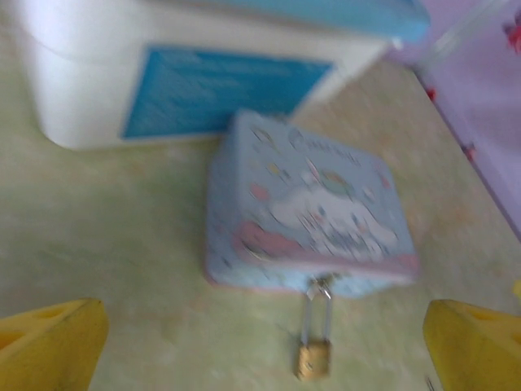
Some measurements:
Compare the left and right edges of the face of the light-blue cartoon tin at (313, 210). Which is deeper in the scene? Right
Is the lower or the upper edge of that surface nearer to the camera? Lower
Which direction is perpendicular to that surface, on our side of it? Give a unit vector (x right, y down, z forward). (0.48, -0.47, -0.74)
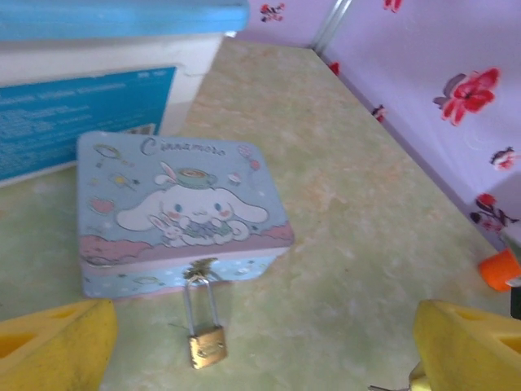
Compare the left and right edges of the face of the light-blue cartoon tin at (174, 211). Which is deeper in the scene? Right
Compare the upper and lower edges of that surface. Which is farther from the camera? Upper
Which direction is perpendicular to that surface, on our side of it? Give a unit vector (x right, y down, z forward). (0.40, -0.59, -0.71)
